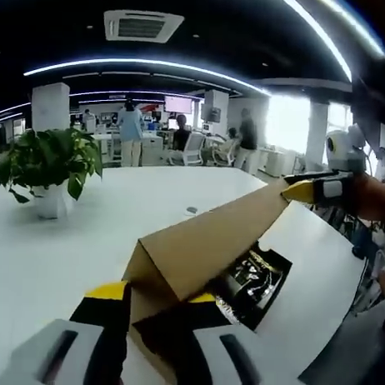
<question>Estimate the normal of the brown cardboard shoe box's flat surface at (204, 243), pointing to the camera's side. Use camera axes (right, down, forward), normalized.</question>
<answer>[0.32, -0.79, -0.52]</answer>
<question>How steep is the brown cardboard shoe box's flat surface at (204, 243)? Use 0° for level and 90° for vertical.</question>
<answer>15°</answer>
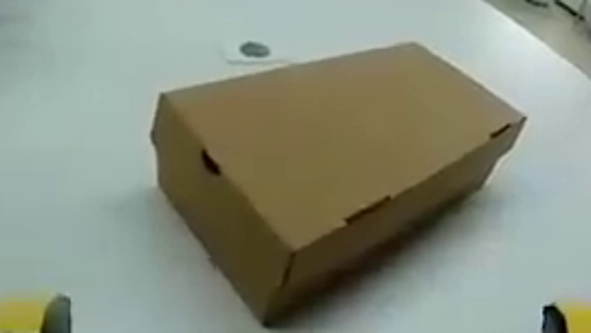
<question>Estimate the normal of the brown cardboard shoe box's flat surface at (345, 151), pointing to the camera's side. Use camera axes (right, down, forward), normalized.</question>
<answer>[0.20, -0.73, -0.65]</answer>
